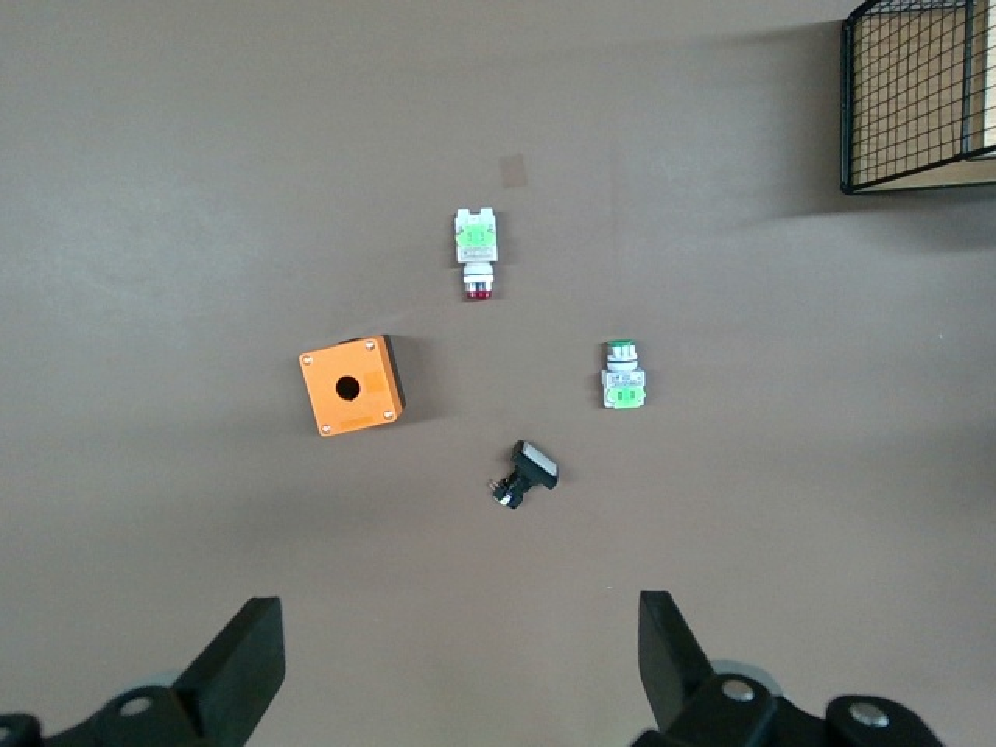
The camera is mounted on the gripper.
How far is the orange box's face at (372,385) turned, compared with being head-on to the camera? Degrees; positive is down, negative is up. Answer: 11
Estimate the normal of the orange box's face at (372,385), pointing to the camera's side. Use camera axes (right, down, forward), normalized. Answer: [-0.06, 0.16, -0.99]
